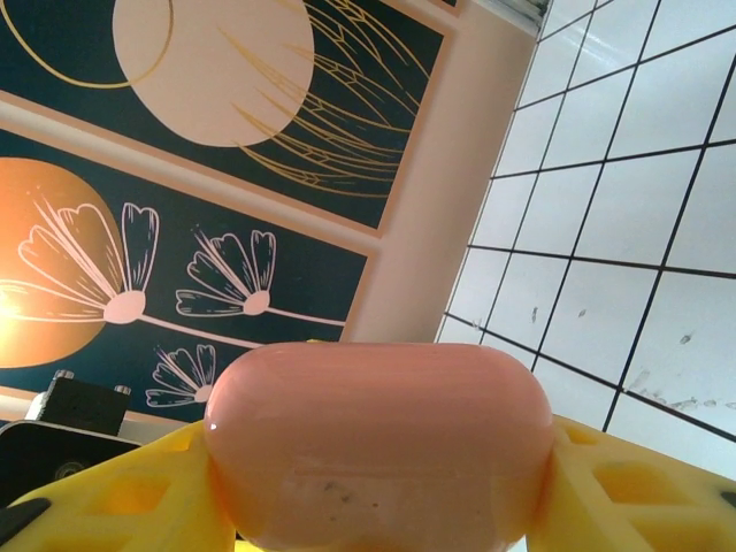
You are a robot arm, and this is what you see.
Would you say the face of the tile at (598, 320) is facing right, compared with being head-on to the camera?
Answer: no
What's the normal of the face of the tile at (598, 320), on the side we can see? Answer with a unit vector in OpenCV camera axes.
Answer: x=-0.90, y=-0.30, z=-0.31
